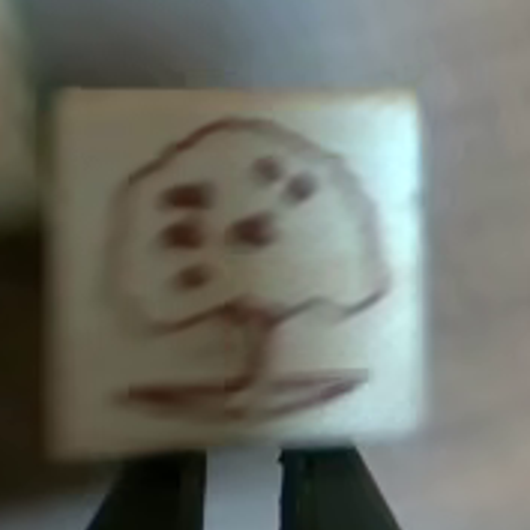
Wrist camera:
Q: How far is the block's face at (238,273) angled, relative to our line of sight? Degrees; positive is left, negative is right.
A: -5
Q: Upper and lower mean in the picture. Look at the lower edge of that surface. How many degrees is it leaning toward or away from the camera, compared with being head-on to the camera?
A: 7° away from the camera
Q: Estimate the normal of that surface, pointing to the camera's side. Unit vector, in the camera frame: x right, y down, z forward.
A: (0.11, 0.11, -0.99)
